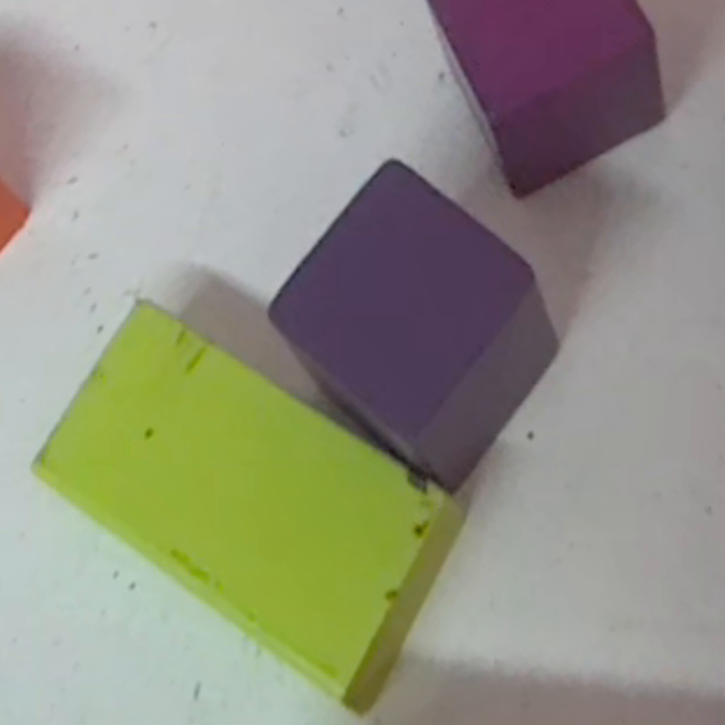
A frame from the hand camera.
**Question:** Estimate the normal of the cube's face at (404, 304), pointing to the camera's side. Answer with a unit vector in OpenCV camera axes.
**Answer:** (-0.20, -0.26, -0.94)

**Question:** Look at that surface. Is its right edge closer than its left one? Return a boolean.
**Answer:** True

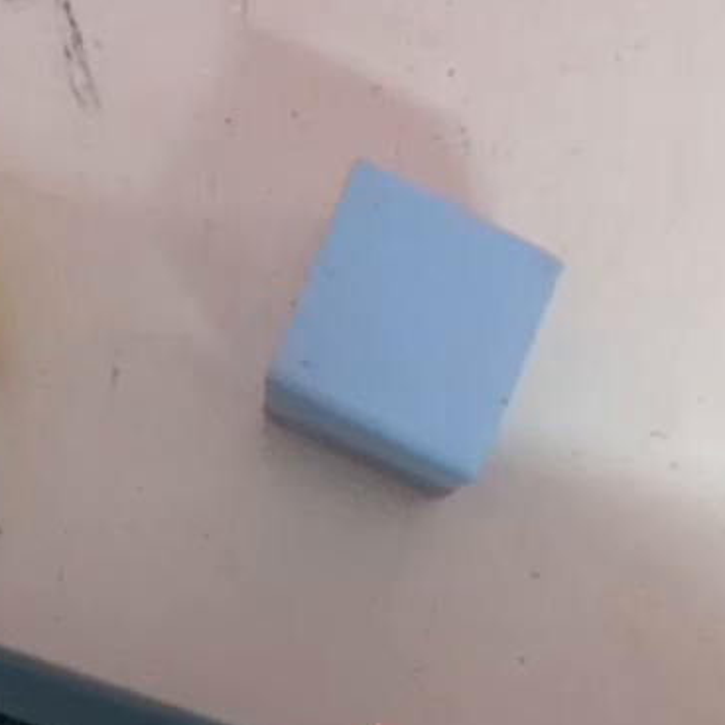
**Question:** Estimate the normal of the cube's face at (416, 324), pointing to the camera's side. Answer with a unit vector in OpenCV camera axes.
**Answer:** (0.09, -0.13, -0.99)

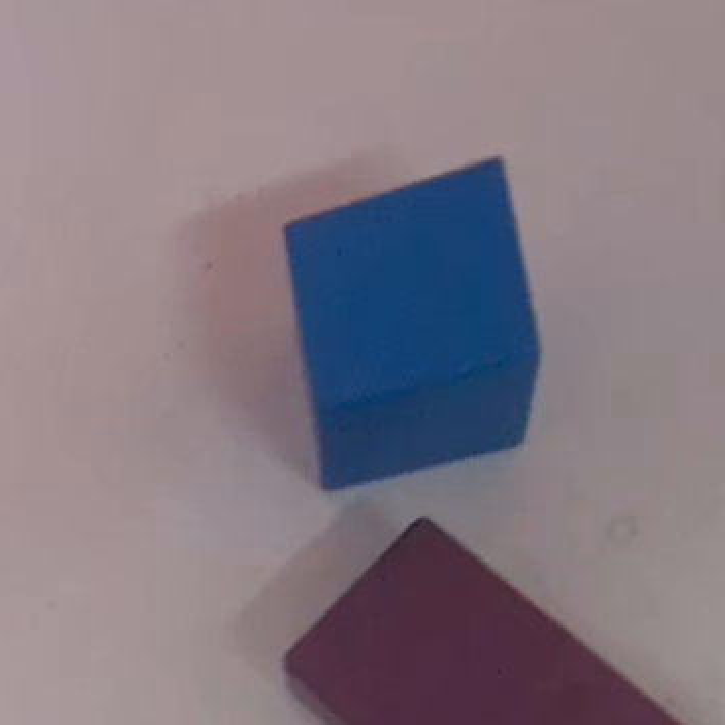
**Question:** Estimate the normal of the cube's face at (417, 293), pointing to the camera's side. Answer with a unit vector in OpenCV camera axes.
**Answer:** (-0.05, -0.43, -0.90)

